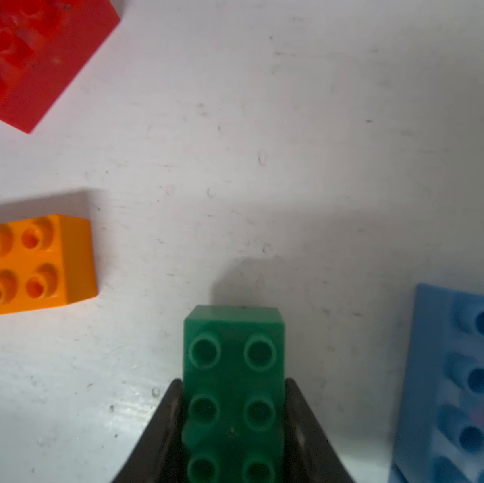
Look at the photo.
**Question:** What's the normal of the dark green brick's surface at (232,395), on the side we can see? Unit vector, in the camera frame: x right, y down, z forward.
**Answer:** x=0.03, y=-0.09, z=-1.00

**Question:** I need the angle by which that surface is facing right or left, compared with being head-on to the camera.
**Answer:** 0 degrees

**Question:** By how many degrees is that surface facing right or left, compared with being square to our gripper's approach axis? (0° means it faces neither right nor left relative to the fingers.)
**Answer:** 0 degrees

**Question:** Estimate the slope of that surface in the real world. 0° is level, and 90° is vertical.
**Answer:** 5 degrees

